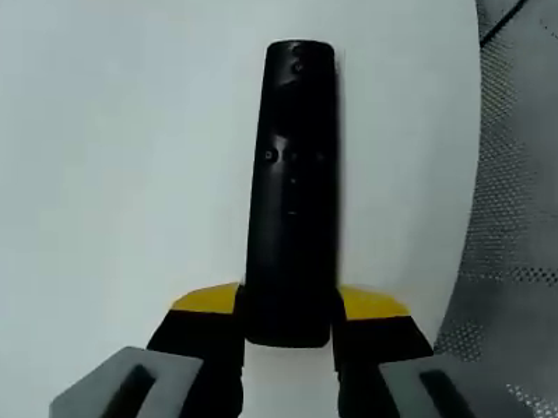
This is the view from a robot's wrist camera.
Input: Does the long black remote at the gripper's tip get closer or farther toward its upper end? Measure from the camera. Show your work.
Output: Ends: upper [298, 40]; lower [288, 347]
Axis, lower to upper (right, down, forward): (0.04, -1.00, 0.07)
Result: Farther.
